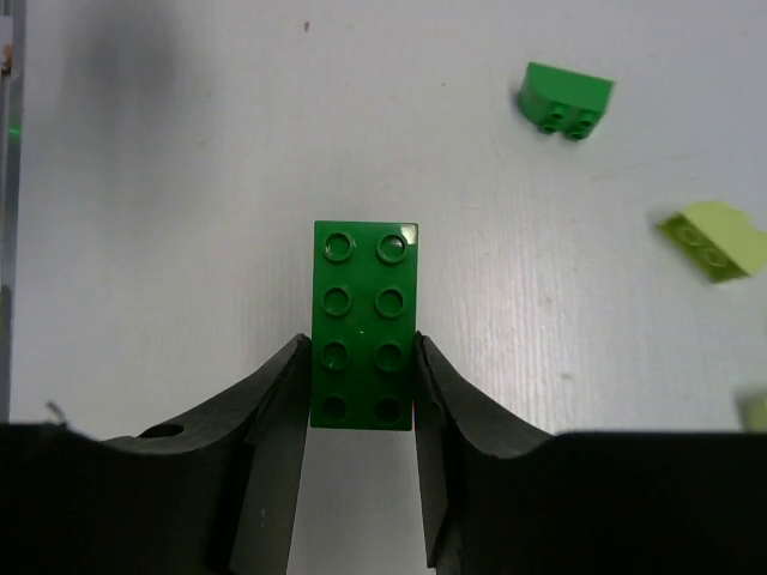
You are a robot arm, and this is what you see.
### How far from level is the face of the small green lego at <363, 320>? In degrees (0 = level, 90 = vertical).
7 degrees.

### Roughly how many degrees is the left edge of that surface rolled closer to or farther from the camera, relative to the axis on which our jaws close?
0 degrees.

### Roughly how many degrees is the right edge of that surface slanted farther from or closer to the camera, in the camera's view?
Closer to the camera by 3 degrees.

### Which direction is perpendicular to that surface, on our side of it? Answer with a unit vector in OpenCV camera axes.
x=0.00, y=-0.08, z=-1.00

